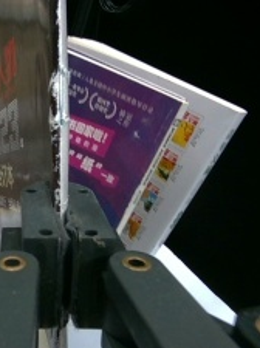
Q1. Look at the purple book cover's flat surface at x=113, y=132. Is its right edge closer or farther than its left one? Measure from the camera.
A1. closer

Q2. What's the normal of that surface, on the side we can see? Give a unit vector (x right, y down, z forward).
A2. x=-0.57, y=0.04, z=-0.82

